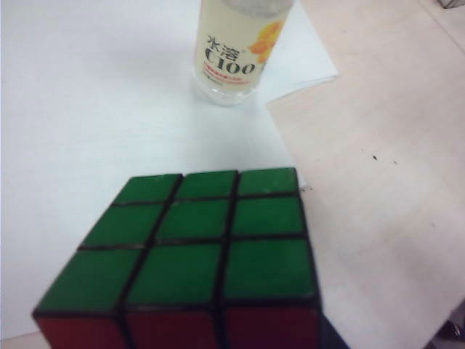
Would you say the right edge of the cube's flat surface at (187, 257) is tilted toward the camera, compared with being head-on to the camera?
yes
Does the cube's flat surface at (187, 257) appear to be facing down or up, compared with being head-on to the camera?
up
